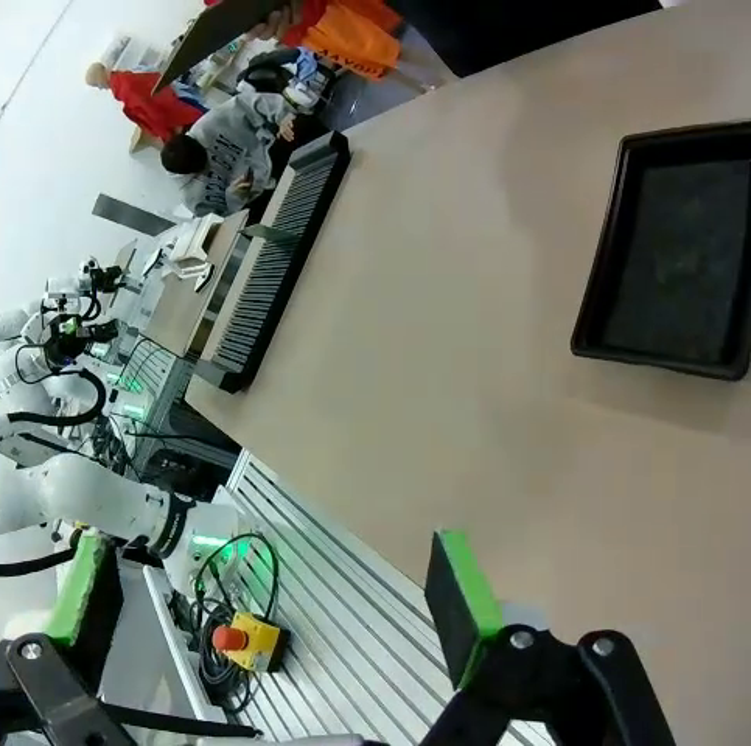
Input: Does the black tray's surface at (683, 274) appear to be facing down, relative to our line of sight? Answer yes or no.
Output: No.
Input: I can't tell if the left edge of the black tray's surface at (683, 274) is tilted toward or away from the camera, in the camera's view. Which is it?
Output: Away.
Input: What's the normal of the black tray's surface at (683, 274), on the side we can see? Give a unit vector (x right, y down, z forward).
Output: (-0.75, -0.39, -0.53)
